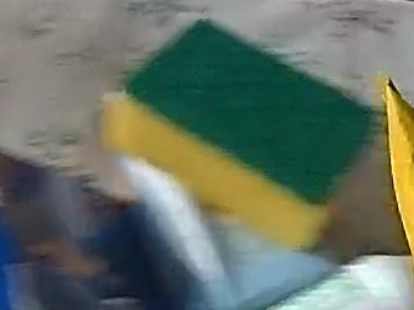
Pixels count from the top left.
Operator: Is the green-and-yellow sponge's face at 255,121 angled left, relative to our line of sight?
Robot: No
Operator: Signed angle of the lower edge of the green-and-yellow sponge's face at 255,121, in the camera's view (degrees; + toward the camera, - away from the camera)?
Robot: 44
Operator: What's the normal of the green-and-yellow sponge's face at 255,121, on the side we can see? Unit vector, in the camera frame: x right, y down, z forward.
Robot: (0.14, -0.65, -0.75)
